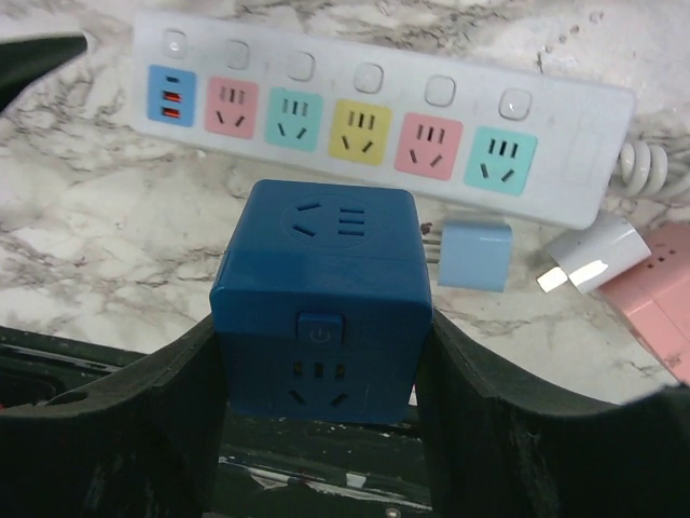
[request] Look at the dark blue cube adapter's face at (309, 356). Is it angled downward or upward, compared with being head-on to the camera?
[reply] Downward.
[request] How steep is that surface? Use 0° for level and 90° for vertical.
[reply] 20 degrees.
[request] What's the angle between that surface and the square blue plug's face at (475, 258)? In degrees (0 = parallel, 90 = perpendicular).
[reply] 21 degrees.
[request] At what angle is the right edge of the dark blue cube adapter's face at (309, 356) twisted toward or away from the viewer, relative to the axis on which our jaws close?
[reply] 1 degree toward the viewer.
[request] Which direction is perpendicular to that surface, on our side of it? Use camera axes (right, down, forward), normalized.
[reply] (-0.03, 0.55, -0.84)
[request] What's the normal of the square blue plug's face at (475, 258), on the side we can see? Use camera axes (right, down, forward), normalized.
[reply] (-0.23, 0.26, -0.94)
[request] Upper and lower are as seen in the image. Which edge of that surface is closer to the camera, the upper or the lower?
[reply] The upper edge.
